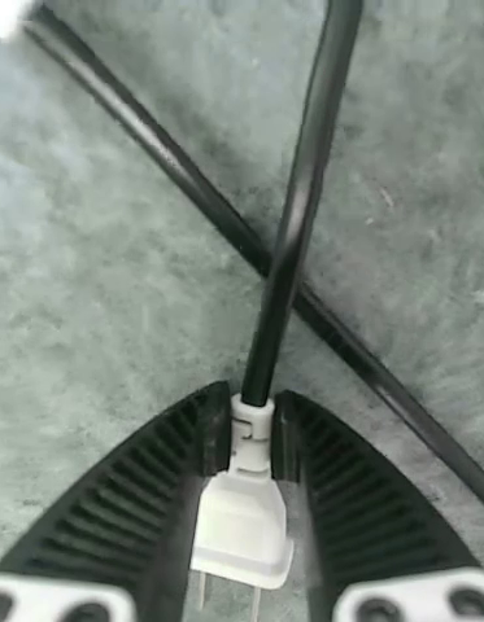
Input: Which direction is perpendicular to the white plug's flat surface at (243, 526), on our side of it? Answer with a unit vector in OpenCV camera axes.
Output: [-0.14, 0.24, -0.96]
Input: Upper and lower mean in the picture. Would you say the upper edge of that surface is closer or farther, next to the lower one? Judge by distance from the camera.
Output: Closer
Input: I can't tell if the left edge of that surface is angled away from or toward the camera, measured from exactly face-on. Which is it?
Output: Away from the camera
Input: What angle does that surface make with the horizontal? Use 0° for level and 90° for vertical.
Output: 9 deg
